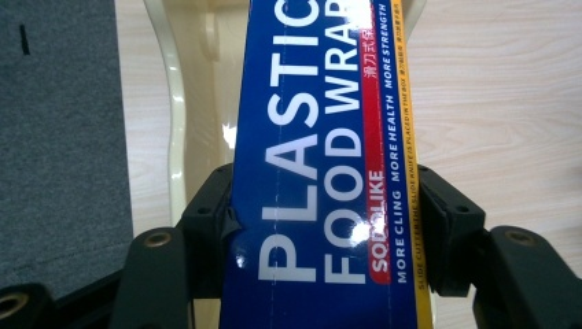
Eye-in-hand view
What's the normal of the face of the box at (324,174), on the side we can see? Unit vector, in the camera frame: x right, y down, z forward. [-0.01, -0.30, -0.95]
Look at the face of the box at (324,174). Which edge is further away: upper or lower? Upper
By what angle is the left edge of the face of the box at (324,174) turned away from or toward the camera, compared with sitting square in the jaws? 0°
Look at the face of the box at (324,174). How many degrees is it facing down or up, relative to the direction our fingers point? Up by 35°
